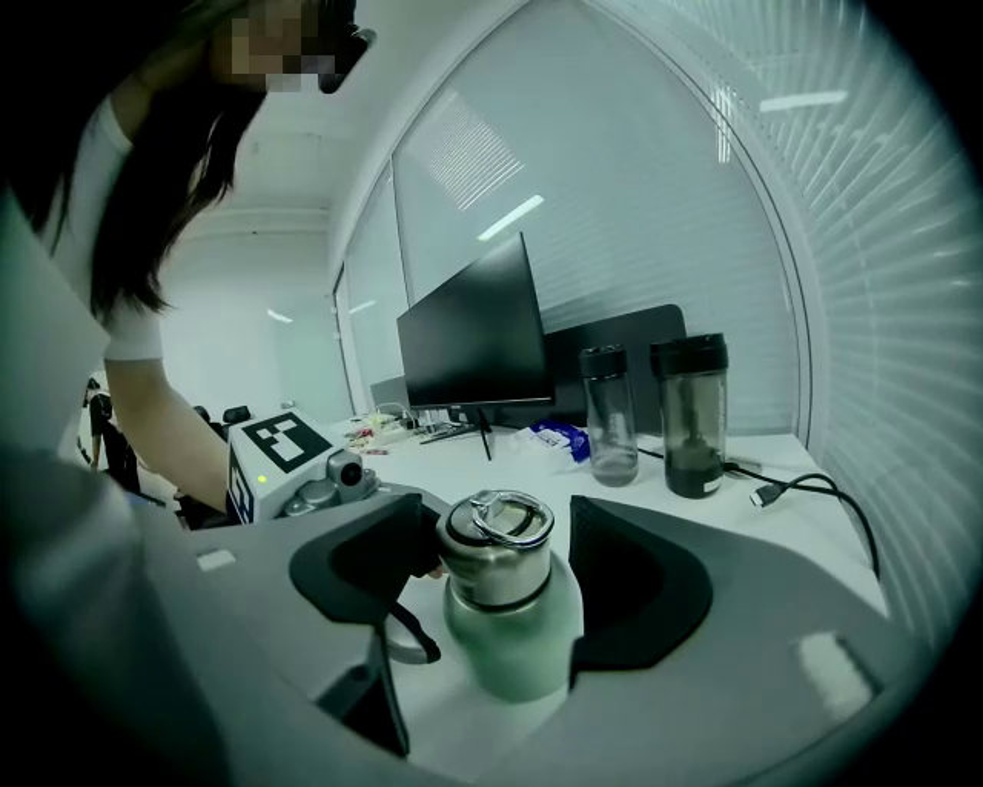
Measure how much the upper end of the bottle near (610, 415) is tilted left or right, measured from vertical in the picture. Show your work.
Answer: Ends: upper (600, 347); lower (615, 486)
Result: left by 6 degrees
